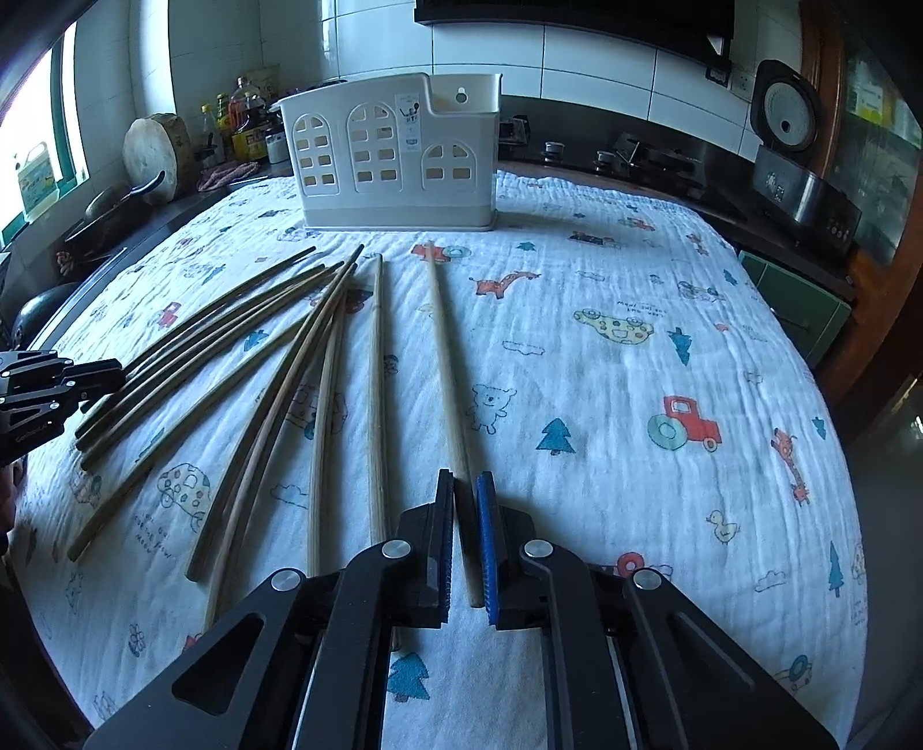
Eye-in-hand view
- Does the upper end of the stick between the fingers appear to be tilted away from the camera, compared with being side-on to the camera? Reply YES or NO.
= YES
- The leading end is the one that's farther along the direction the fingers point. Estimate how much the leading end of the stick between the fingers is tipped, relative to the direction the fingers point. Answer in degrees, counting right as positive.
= -8
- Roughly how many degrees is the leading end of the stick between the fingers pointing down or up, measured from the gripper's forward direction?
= 34 deg up
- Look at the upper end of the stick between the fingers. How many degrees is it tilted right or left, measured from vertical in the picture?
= 8 deg left
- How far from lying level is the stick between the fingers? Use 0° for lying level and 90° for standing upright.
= 0 deg
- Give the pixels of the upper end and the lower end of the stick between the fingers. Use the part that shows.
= (428, 241) and (479, 607)
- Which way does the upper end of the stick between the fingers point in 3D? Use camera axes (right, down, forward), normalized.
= [-0.13, -0.71, 0.69]
